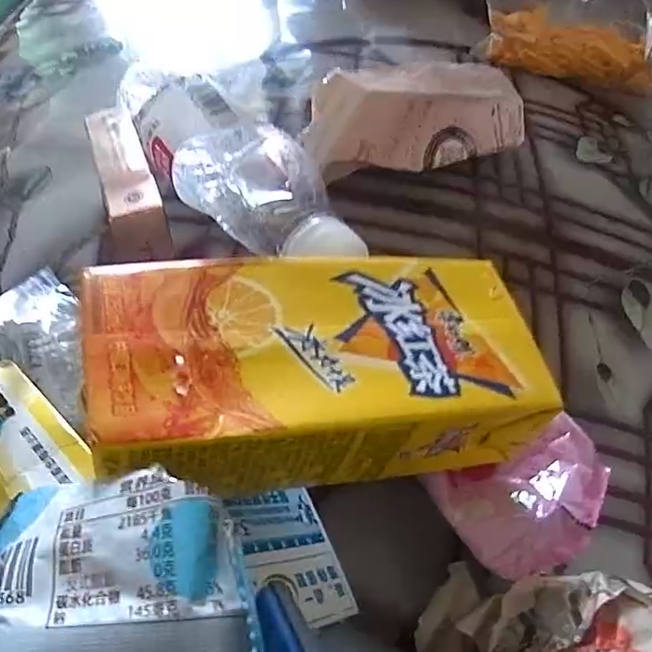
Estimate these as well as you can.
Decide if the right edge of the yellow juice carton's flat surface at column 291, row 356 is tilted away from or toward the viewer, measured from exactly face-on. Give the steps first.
Normal (right, down, forward): x=0.28, y=-0.65, z=-0.71
Result: away
